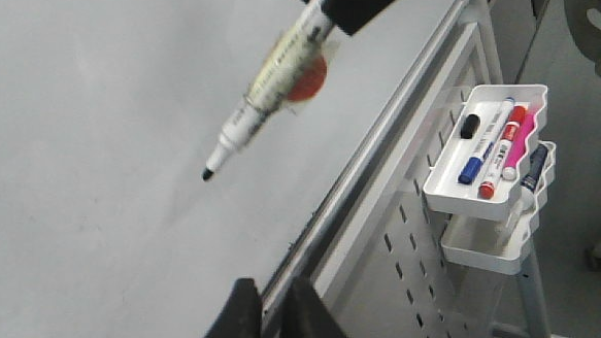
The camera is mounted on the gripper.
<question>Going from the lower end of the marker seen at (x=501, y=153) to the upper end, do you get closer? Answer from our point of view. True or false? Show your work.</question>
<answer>Ends: upper (x=520, y=105); lower (x=483, y=198)
Axis, lower to upper (right, down, forward): [0.47, -0.69, 0.56]
Result: false</answer>
